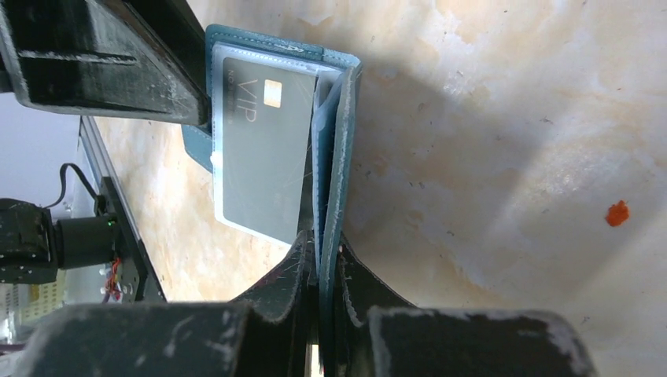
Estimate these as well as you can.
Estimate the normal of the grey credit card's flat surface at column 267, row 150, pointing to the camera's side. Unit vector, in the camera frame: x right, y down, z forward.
[-0.42, 0.39, -0.82]
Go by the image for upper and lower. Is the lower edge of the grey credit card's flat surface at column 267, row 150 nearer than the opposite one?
no
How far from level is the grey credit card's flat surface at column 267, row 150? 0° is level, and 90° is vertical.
26 deg
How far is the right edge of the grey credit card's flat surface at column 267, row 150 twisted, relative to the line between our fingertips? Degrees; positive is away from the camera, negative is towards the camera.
-26
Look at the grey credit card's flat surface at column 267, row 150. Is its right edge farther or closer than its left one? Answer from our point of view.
closer
